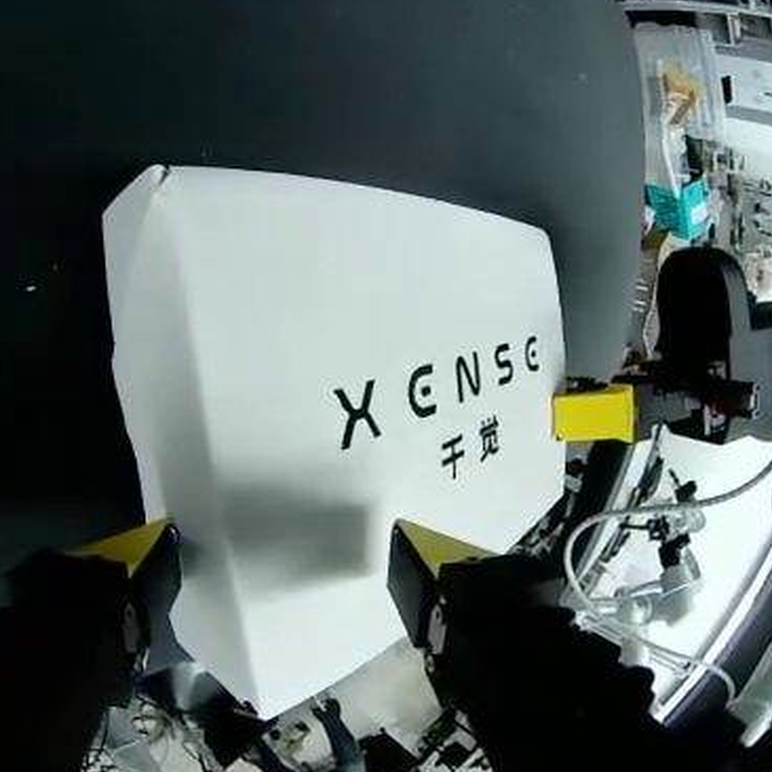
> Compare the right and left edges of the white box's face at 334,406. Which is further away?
right
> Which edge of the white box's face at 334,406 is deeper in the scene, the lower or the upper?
lower
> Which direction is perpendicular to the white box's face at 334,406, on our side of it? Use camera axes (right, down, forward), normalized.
[0.75, 0.07, -0.66]
